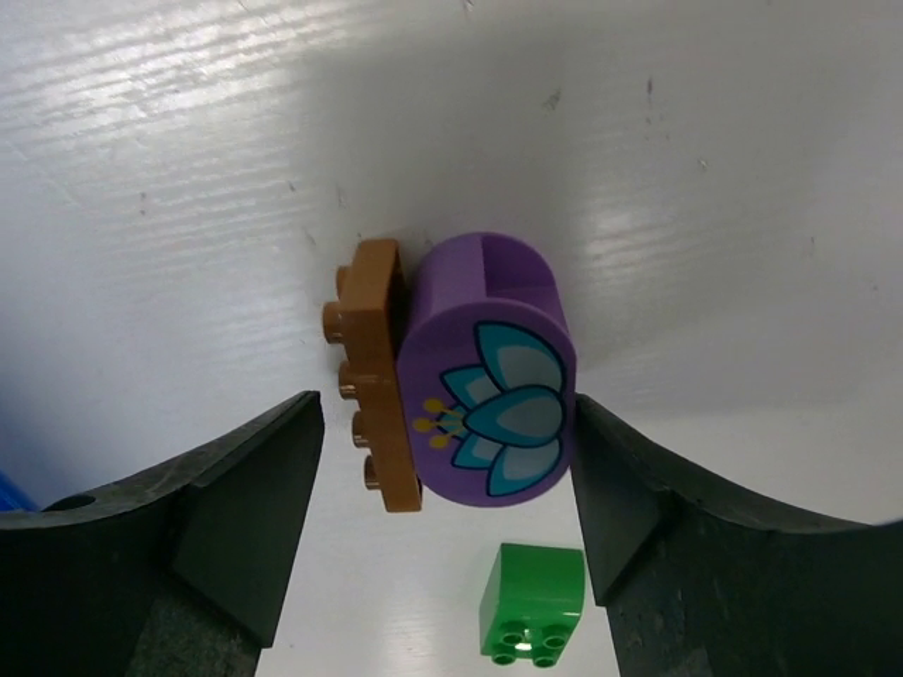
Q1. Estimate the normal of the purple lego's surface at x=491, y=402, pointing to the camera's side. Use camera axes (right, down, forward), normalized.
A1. [0.00, 0.55, -0.84]

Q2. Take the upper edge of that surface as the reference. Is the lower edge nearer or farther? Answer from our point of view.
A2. Farther.

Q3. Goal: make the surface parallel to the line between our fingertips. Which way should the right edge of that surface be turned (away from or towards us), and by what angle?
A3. Turn it 1 degree towards us.

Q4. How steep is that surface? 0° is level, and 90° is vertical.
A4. 2 degrees.

